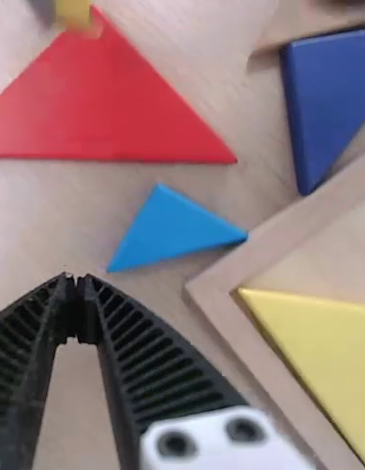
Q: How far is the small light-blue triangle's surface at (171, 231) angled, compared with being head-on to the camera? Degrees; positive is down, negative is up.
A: 6
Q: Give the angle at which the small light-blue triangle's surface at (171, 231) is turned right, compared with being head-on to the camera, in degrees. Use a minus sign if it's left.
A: 4
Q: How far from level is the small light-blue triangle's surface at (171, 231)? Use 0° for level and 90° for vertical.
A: 3 degrees.
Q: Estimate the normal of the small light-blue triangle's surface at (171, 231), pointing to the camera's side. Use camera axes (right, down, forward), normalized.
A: x=0.10, y=0.11, z=-0.99
